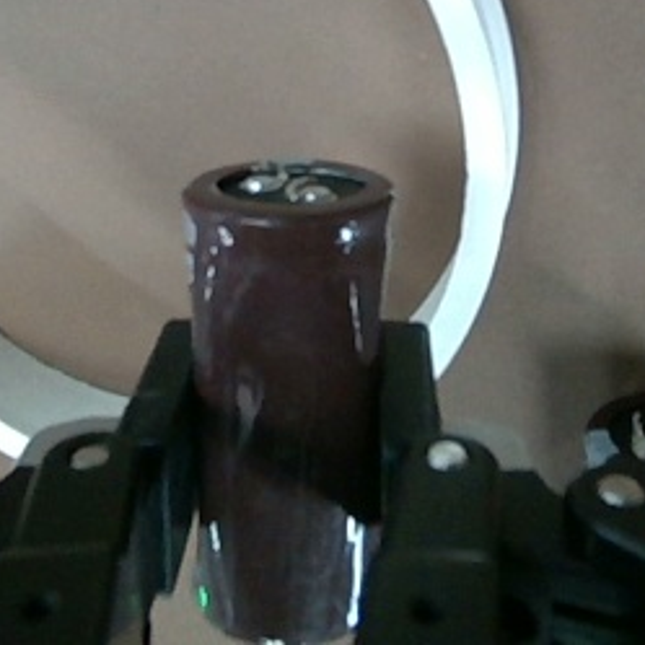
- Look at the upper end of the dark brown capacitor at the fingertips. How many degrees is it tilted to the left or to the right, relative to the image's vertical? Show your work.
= Ends: upper <296, 161>; lower <276, 642>
Result: right by 2 degrees
